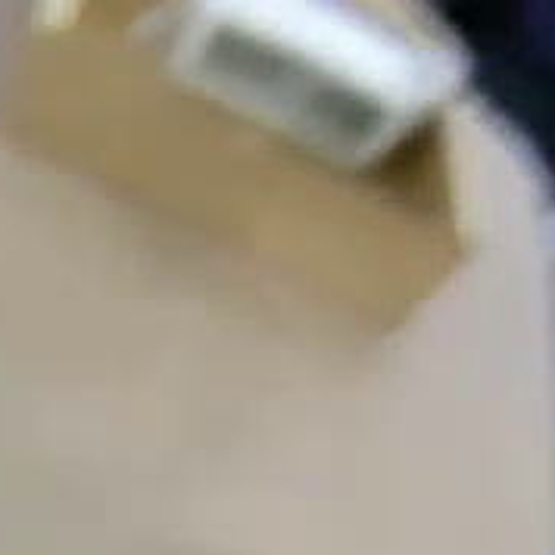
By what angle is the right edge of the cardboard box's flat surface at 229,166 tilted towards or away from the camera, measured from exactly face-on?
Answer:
9 degrees towards the camera
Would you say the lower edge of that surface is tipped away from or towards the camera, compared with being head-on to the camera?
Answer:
Away from the camera
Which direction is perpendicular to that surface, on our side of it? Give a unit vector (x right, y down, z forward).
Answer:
[-0.12, 0.71, -0.69]
